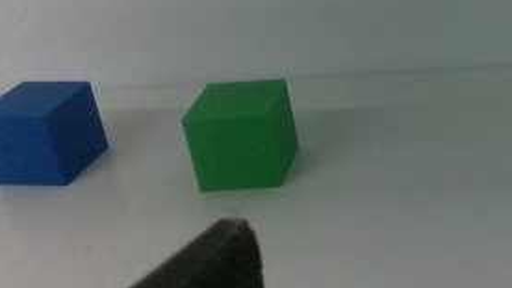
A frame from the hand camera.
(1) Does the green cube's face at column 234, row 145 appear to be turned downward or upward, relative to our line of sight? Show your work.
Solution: Normal (right, down, forward): [-0.22, 0.56, -0.80]
Result: Down.
